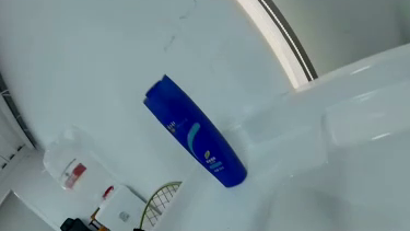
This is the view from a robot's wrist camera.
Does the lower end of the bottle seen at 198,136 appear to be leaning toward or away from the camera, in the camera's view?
Away from the camera
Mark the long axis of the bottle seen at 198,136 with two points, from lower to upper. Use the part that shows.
240,183 and 152,86
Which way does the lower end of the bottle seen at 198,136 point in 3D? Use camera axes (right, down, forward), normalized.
[0.65, 0.75, 0.11]
